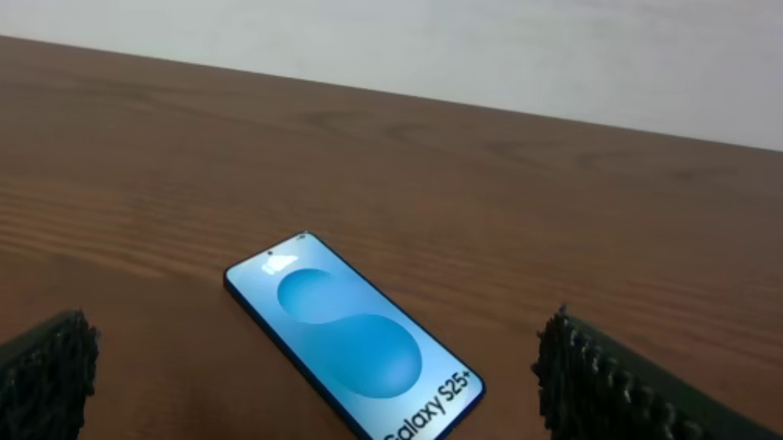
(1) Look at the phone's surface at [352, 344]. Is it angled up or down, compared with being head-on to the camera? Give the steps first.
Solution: Normal (right, down, forward): [0.19, -0.77, -0.61]
Result: up
